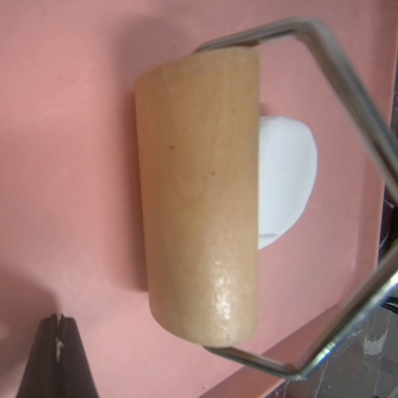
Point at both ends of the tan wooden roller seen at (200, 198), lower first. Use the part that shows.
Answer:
(204, 345) and (195, 54)
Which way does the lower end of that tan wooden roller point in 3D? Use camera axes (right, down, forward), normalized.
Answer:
[0.02, 0.98, 0.22]
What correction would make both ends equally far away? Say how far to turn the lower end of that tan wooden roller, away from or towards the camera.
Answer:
turn it towards the camera by 15°
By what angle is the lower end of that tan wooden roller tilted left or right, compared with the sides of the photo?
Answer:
right by 2°
